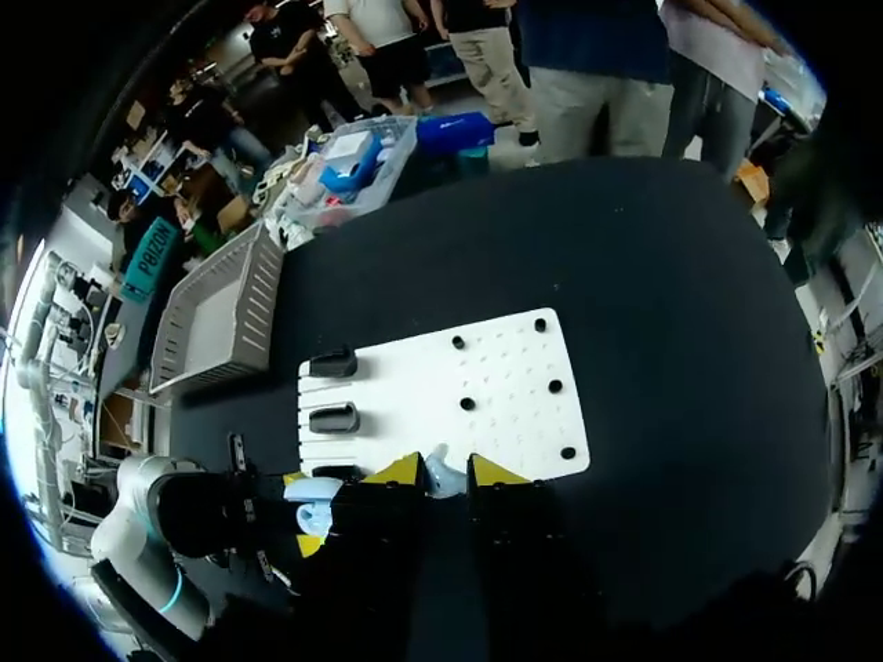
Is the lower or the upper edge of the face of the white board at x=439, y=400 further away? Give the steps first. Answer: Normal (right, down, forward): (-0.26, -0.37, -0.89)
Result: The upper edge
